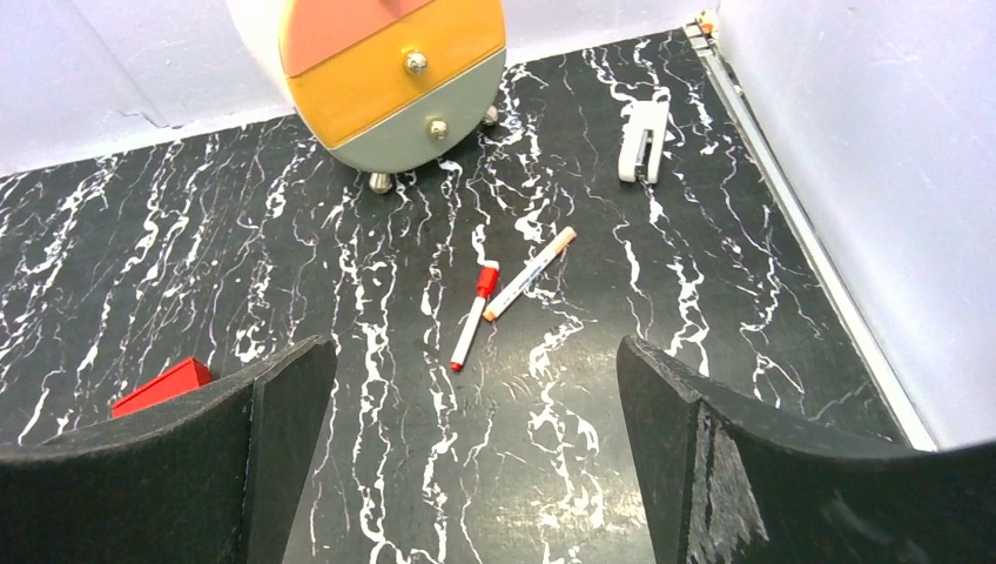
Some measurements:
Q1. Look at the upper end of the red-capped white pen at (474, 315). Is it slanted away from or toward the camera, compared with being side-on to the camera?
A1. Away.

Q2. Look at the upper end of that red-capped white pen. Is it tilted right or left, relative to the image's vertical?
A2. Right.

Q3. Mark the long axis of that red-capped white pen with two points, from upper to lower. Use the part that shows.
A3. (494, 261) and (454, 370)

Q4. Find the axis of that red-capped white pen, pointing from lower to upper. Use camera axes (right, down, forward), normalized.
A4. x=0.31, y=-0.84, z=0.45

